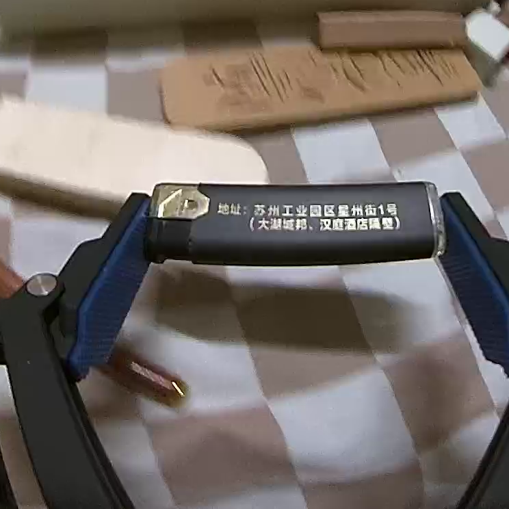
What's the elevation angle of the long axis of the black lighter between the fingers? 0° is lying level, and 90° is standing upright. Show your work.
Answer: Ends: right (442, 217); left (143, 224)
Axis, left to right (right, down, forward): [1.00, -0.01, -0.08]
Up: [0.11, -0.34, -0.94]
Result: 11°.
